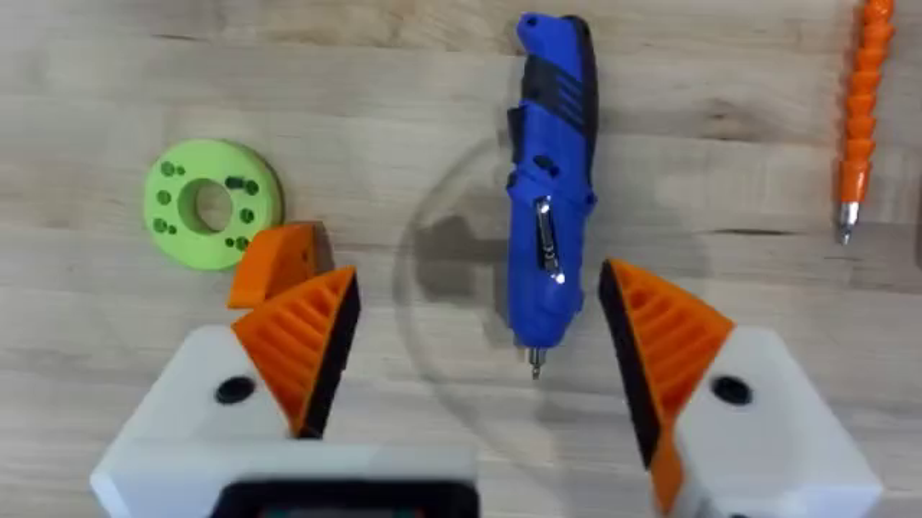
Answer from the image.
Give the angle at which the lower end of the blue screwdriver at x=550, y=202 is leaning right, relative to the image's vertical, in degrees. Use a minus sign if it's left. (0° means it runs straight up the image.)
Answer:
-4
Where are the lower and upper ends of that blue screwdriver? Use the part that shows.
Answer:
x=538, y=379 and x=562, y=13
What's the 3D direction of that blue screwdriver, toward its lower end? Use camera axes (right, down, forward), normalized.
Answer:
x=-0.05, y=0.99, z=0.09
